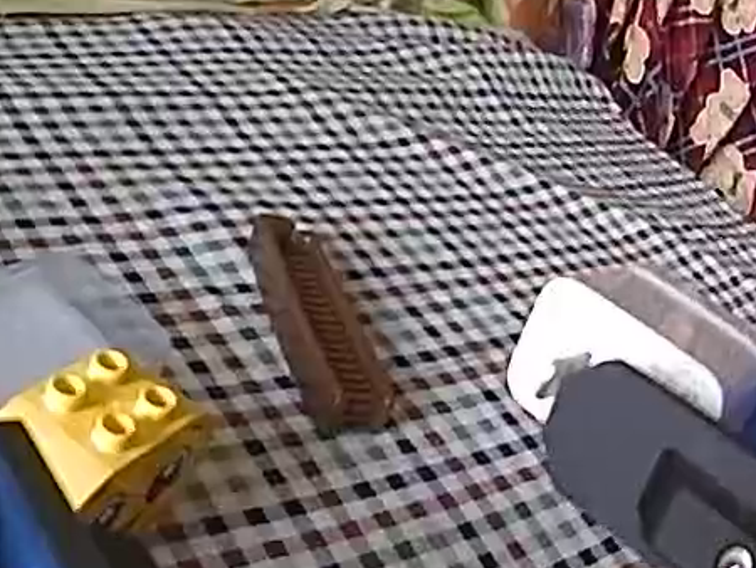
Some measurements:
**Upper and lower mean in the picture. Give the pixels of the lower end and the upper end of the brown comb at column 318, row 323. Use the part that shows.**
column 365, row 436 and column 266, row 211

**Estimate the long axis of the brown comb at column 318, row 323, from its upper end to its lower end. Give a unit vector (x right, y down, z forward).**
[0.37, 0.62, -0.69]

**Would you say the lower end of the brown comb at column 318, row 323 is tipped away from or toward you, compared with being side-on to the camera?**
toward

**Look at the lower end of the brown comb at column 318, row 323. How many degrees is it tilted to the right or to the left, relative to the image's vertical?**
24 degrees right

